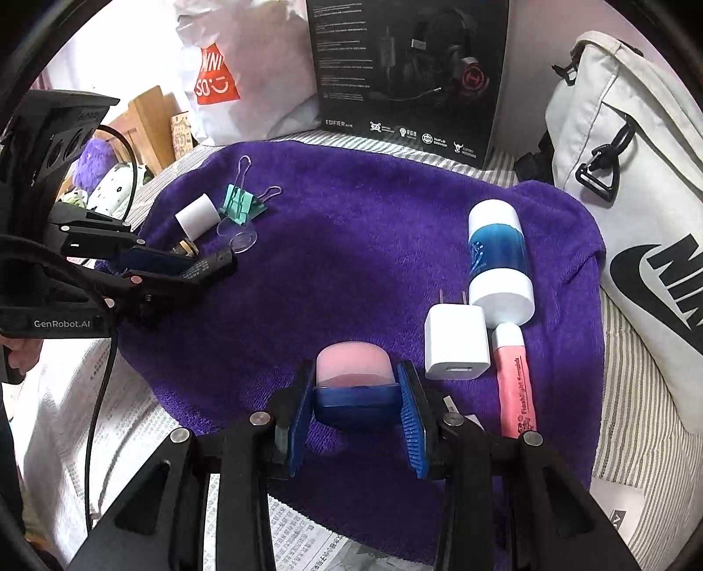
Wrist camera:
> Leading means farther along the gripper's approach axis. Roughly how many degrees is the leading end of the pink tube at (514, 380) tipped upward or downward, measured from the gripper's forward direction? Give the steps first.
Ends: upper (504, 323); lower (518, 437)
Axis, lower to upper (right, down, forward): x=0.09, y=-0.81, z=0.58
Fingers: x=0.02, y=-0.21, z=0.98
Result: up by 42°
